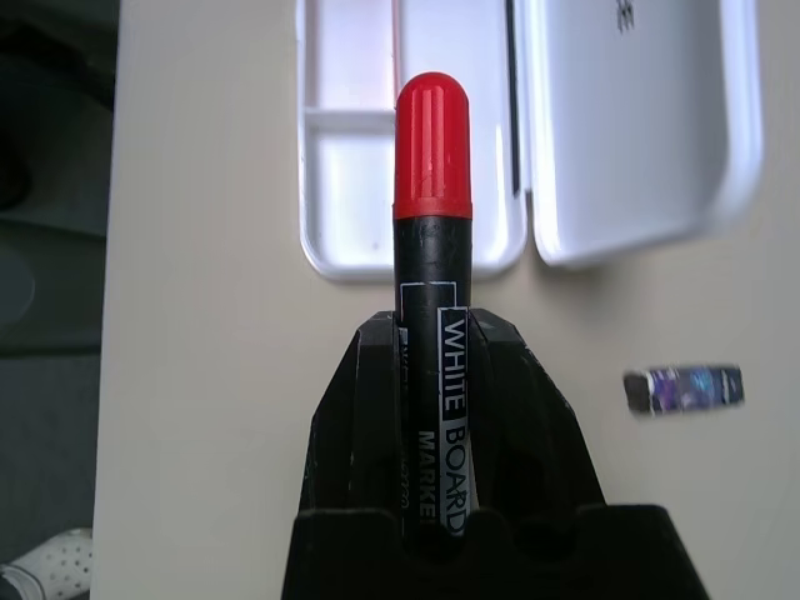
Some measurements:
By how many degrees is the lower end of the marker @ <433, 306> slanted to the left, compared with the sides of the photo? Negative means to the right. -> -2
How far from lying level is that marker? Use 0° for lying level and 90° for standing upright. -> 0°
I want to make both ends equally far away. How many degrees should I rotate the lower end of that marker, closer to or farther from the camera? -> turn it 4° farther from the camera
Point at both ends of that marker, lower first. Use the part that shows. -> <440, 543> and <425, 73>
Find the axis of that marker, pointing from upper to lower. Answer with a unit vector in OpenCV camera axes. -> [0.03, 1.00, -0.07]
